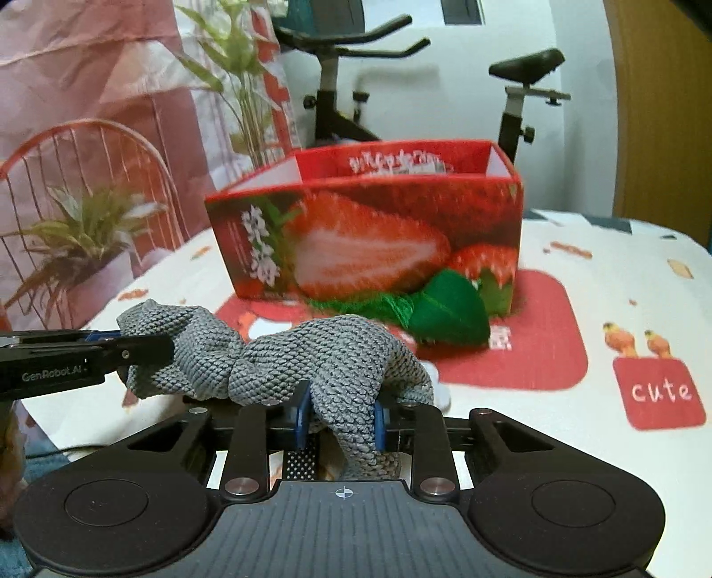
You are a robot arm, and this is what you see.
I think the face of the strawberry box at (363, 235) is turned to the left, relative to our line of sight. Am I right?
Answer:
yes
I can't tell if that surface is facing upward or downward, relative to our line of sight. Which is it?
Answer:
down
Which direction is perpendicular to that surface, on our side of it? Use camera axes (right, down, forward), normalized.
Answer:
x=-0.29, y=0.54, z=-0.79
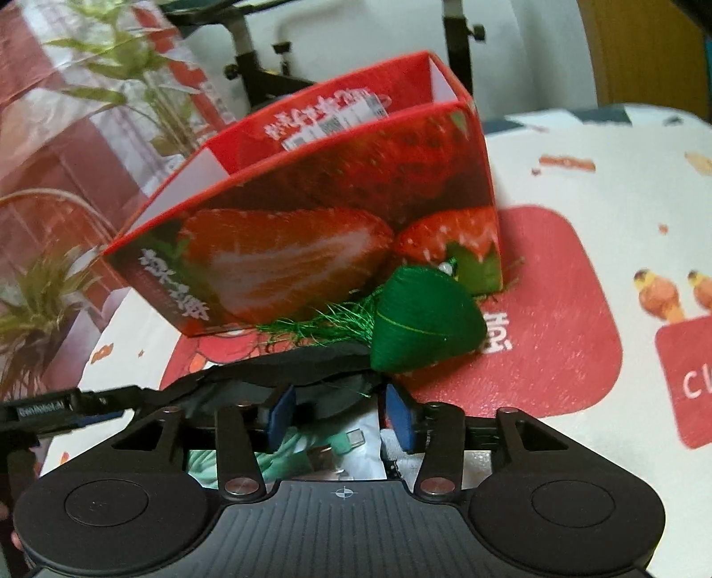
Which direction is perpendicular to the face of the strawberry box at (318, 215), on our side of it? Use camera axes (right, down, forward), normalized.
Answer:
x=-0.14, y=0.73, z=-0.67
